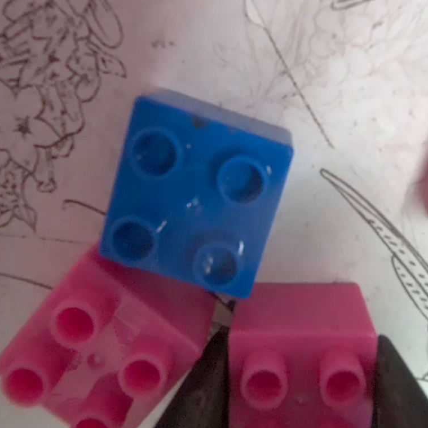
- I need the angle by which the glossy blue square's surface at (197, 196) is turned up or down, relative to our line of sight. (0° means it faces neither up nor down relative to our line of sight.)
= 17 degrees down.
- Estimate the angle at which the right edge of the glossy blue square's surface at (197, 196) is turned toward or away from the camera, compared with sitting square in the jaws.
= 4 degrees away.
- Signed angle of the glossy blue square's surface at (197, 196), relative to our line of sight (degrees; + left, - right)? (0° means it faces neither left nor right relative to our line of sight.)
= 12
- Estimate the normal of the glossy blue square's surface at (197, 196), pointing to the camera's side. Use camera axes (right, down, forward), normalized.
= (-0.15, 0.32, -0.93)
